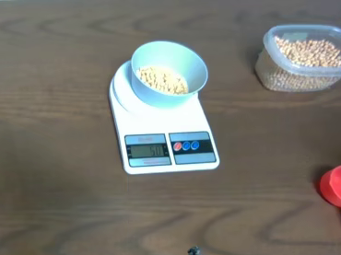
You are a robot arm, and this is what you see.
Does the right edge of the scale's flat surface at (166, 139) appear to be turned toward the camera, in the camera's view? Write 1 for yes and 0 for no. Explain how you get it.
Normal (right, down, forward): (0.35, -0.48, -0.80)
Result: 0
